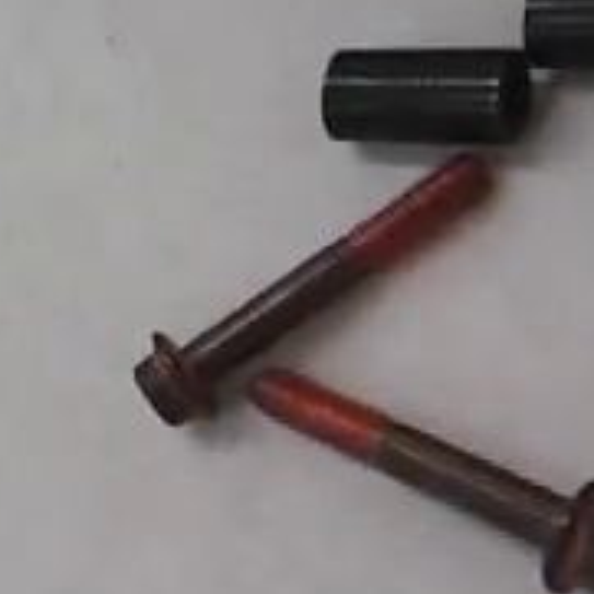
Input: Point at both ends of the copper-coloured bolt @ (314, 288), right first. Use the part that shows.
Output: (489, 167) and (150, 402)
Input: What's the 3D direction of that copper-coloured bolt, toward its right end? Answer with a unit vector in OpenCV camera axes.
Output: [0.81, -0.58, -0.10]
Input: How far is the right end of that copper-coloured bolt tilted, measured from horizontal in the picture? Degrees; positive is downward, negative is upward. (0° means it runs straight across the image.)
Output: -35
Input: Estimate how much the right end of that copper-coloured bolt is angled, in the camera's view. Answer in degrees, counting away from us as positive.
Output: -5
